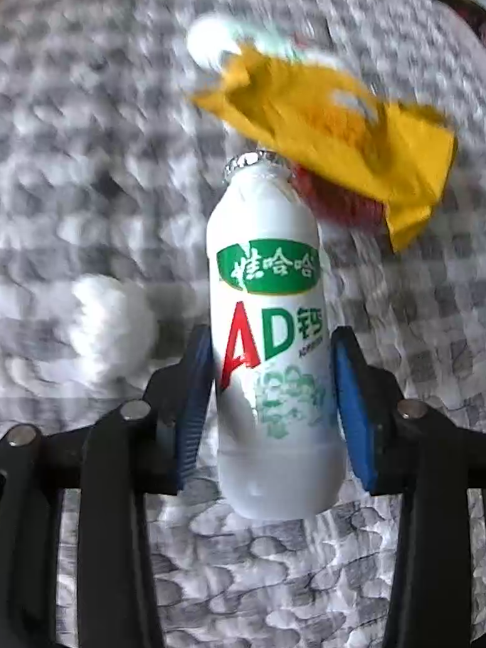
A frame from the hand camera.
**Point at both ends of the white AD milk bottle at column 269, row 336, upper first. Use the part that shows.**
column 253, row 151 and column 286, row 519

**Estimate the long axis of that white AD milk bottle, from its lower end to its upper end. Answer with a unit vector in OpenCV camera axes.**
(-0.07, -0.98, 0.16)

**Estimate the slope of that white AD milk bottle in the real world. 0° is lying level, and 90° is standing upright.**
0°.

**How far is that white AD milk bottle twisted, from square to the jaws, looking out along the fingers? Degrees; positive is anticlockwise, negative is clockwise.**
6

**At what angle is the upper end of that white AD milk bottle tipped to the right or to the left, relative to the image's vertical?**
To the left by 5°.

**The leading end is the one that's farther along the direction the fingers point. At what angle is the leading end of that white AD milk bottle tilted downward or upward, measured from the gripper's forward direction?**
Upward by 53°.

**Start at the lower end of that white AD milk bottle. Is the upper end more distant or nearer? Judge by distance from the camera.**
More distant.

